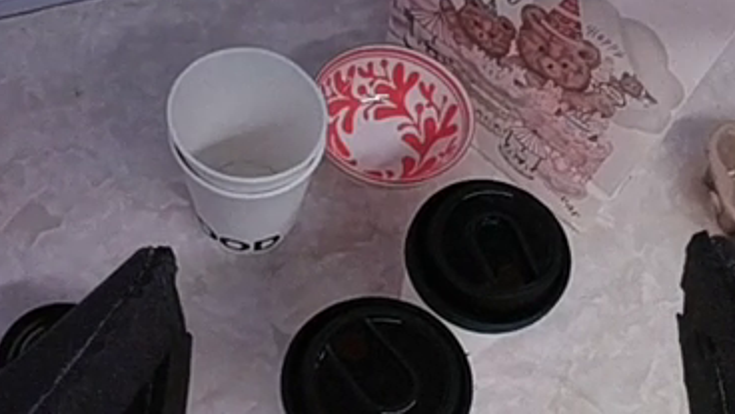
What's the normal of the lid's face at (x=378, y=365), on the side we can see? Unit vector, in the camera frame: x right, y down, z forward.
x=0.14, y=-0.46, z=-0.88
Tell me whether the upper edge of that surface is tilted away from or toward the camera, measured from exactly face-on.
away
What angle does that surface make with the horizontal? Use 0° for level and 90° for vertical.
1°
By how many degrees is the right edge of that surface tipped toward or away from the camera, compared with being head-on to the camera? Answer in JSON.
{"direction": "away", "degrees": 9}
